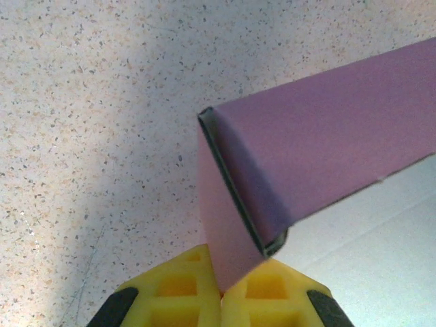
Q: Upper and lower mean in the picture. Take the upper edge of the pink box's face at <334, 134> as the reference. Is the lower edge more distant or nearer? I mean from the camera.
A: Nearer.
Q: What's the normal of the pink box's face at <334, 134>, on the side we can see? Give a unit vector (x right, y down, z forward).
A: [-0.01, -0.59, -0.81]
